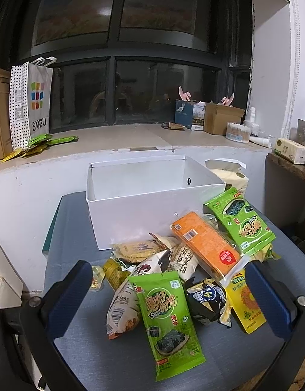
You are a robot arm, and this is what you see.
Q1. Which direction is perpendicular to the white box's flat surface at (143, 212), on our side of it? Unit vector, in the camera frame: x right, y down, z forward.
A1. [0.28, 0.48, -0.83]

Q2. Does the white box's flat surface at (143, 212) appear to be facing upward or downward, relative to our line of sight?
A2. Down

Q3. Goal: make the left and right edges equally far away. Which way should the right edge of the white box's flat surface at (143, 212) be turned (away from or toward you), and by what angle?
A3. Turn it 17° toward me

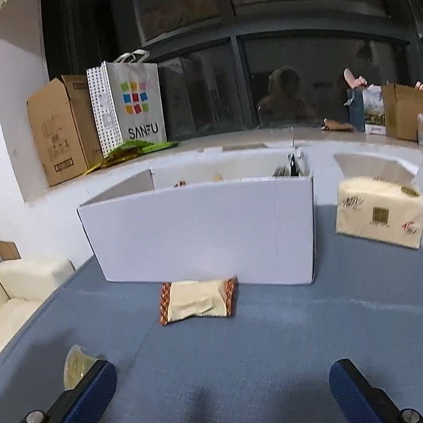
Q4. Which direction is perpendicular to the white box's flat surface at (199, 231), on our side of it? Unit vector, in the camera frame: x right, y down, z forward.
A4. [-0.28, 0.37, -0.89]

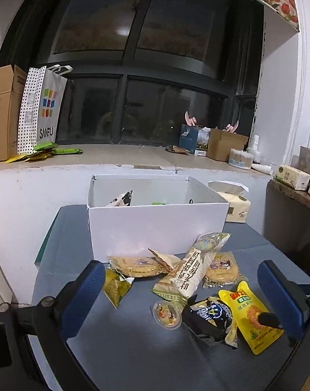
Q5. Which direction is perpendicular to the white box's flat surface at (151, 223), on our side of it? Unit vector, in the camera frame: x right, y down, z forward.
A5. [0.28, 0.37, -0.88]

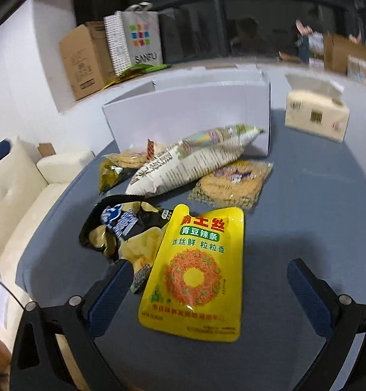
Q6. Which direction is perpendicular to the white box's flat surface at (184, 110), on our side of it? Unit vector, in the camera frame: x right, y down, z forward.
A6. [-0.31, 0.71, -0.64]

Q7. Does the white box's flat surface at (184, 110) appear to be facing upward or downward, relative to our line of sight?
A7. Down

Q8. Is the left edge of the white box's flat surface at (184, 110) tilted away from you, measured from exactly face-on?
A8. Yep

